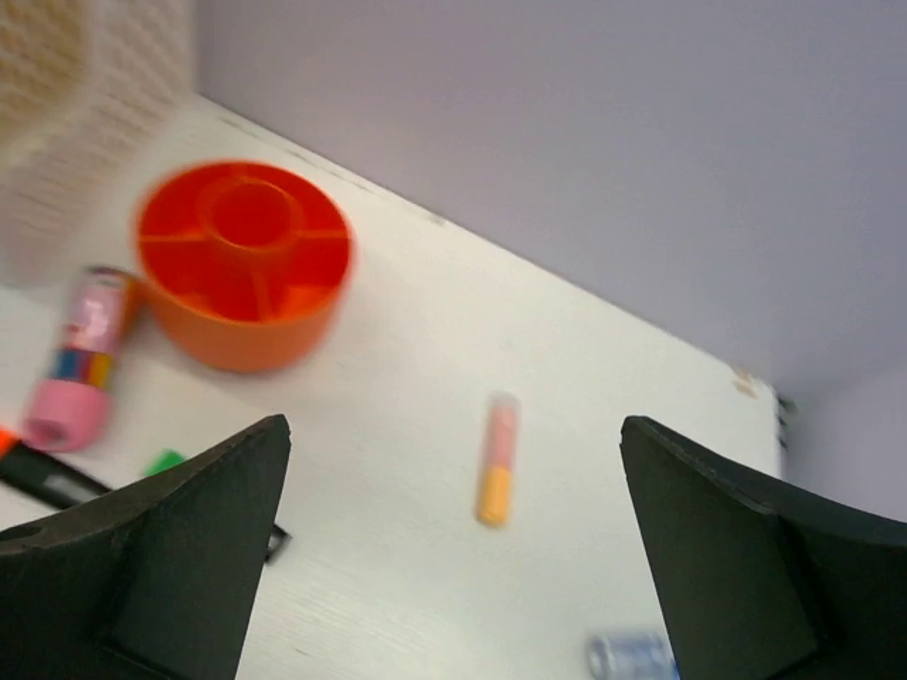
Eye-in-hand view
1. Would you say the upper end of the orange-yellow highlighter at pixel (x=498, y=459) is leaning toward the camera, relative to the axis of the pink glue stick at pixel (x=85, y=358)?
No.
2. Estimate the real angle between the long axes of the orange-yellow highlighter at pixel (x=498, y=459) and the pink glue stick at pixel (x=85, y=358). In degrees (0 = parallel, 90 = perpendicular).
16°.
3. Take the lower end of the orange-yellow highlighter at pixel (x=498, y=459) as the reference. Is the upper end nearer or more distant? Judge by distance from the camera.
More distant.
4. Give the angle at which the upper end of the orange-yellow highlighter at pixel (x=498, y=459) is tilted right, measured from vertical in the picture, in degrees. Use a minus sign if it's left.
6
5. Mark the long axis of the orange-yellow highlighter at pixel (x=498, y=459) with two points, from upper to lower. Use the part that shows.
(x=506, y=395) and (x=491, y=526)
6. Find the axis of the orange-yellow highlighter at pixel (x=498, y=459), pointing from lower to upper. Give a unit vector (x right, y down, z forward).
x=0.15, y=-0.75, z=0.64
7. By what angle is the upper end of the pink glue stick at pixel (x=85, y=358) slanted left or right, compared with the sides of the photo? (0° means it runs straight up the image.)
Right by 18°.
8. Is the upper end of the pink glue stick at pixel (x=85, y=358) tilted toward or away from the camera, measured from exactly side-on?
Away.
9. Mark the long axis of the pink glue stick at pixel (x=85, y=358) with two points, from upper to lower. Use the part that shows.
(x=114, y=268) and (x=56, y=452)
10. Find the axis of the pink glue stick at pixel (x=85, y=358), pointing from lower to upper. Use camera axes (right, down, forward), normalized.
x=0.00, y=-0.89, z=0.45
